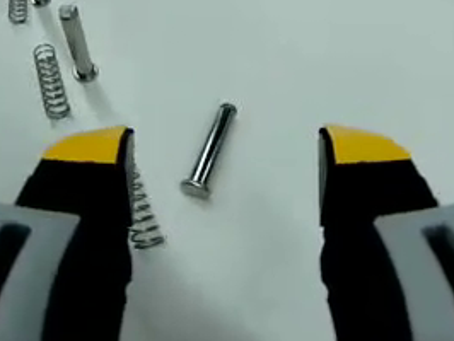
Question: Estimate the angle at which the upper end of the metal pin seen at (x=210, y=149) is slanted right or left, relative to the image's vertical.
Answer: right by 22 degrees

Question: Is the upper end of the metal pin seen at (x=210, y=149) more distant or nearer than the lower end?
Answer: more distant

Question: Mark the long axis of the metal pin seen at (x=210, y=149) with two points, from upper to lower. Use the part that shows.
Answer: (x=229, y=103) and (x=191, y=195)

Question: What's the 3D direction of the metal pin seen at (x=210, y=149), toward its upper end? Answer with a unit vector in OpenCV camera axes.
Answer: (0.30, -0.85, 0.43)

